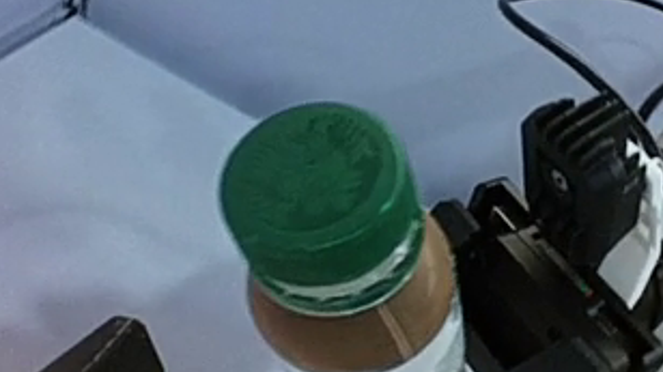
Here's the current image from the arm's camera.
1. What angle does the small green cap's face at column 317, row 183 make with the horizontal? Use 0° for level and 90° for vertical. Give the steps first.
Normal (right, down, forward): [-0.28, -0.46, -0.84]
Up: [0.30, -0.70, -0.64]
Result: 39°
